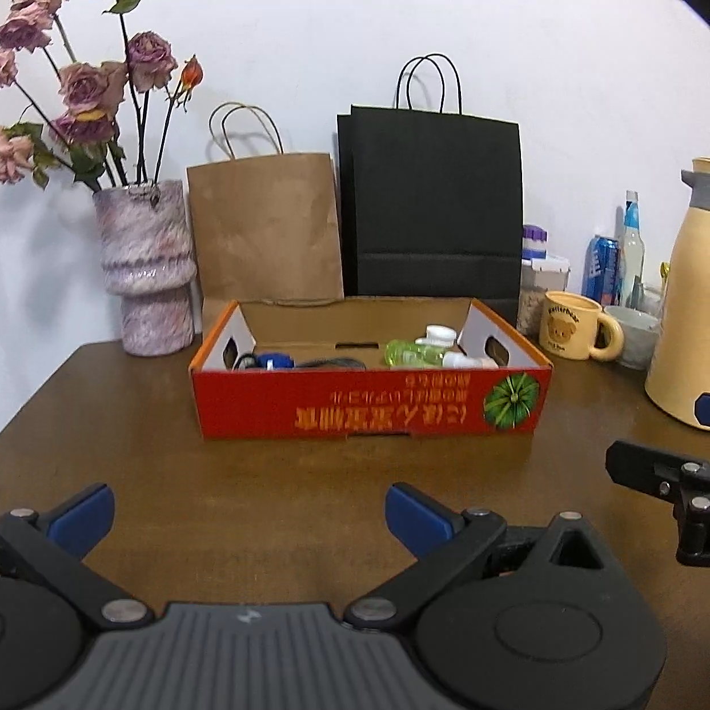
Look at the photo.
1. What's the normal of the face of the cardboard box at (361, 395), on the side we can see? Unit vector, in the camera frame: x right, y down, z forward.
(0.09, 0.43, -0.90)
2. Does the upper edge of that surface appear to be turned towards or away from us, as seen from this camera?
Towards.
